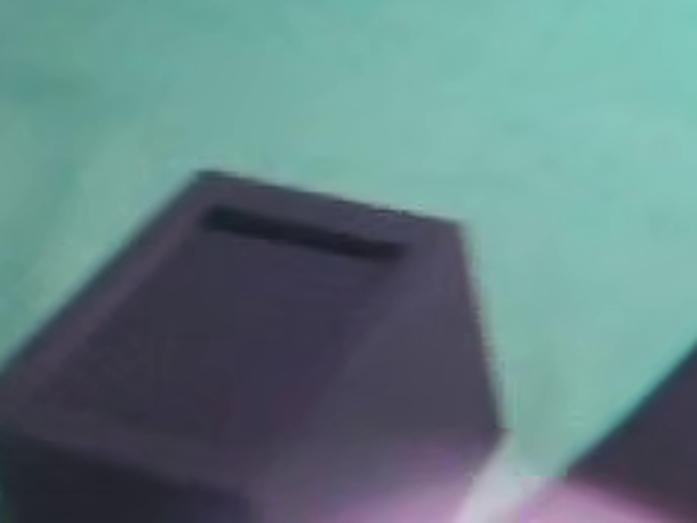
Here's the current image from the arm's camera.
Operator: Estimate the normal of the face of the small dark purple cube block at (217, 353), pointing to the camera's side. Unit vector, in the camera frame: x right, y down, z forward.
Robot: [-0.22, -0.74, -0.64]
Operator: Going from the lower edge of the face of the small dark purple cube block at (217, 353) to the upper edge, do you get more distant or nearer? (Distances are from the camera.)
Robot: more distant
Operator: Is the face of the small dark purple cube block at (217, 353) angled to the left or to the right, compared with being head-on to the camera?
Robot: left
